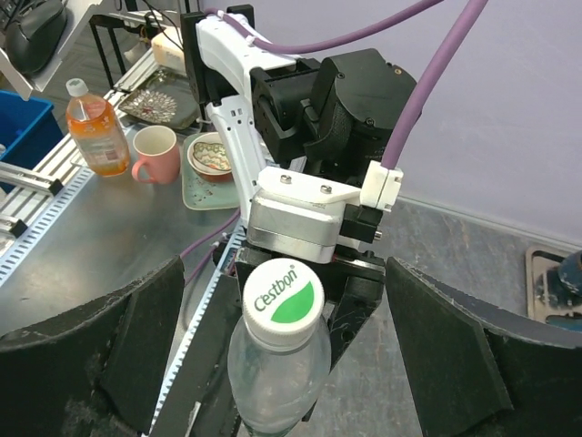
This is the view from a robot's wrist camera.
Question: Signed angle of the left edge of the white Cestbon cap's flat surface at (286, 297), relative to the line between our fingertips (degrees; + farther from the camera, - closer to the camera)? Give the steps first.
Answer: Normal (right, down, forward): (0.07, -0.55, -0.83)
Line between the fingertips: (1.00, -0.01, 0.01)
Result: -4

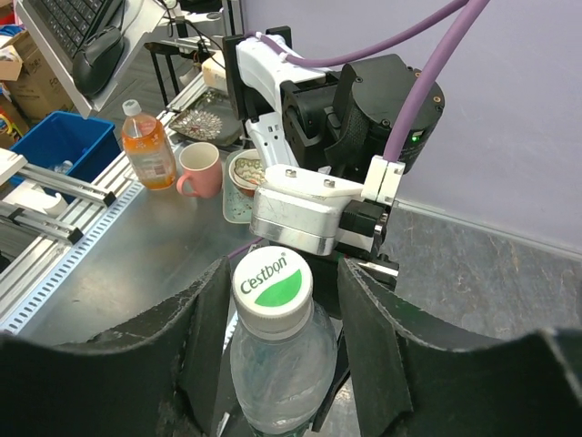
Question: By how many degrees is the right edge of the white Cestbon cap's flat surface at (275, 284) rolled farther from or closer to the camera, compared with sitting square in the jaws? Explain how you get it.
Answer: Normal (right, down, forward): (-0.01, -0.63, -0.78)
Line between the fingertips: (1.00, -0.01, 0.01)
Result: 1 degree closer.

